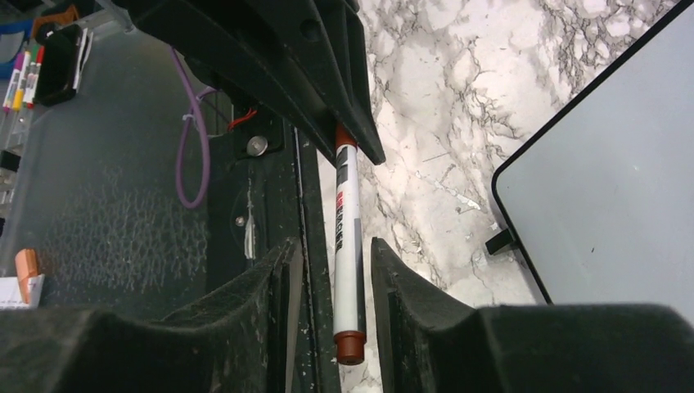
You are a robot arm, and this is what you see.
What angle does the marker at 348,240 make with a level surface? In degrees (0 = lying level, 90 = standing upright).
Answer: 20°
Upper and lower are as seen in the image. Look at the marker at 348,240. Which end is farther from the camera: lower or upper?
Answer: Upper
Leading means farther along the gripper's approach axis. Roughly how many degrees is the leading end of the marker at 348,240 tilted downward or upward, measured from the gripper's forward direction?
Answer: 2° down
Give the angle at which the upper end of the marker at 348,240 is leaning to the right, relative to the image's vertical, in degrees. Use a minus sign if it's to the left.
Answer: -2
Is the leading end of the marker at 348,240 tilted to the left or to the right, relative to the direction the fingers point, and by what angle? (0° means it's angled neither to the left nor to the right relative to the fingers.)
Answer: 1° left
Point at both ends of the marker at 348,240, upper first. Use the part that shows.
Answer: 345,124 and 352,364
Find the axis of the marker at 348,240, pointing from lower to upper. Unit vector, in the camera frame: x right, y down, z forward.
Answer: x=-0.02, y=-0.74, z=0.67
